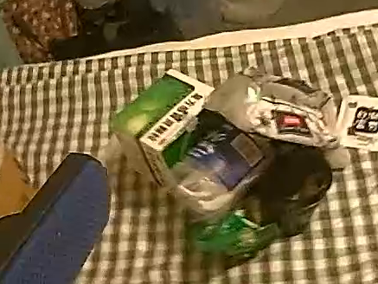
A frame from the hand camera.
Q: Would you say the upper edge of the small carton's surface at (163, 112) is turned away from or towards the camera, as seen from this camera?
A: away from the camera
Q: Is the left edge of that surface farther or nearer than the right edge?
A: farther
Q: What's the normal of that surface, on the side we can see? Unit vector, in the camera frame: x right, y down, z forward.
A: [-0.27, -0.66, -0.70]
